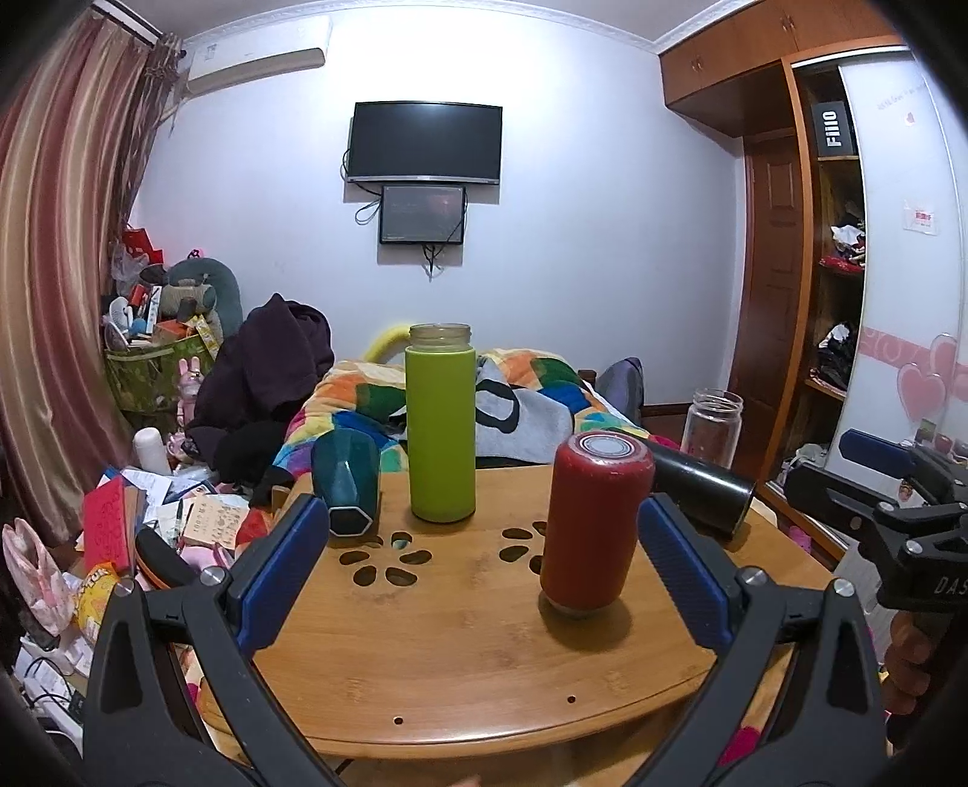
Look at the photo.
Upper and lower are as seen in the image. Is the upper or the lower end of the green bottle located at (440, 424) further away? lower
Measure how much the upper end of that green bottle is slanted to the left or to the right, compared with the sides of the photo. 0°
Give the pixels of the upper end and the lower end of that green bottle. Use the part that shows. (441, 324) and (442, 524)
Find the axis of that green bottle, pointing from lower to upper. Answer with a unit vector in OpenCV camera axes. (0.04, -0.96, -0.27)
